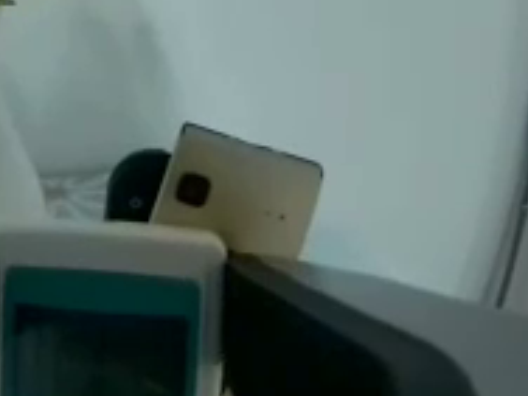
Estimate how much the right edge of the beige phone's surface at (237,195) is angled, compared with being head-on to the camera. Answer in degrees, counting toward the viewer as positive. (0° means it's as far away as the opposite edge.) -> -12
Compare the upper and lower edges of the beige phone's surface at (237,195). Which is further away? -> The lower edge
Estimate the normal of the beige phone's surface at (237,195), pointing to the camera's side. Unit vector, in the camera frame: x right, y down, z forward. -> x=0.26, y=0.18, z=-0.95
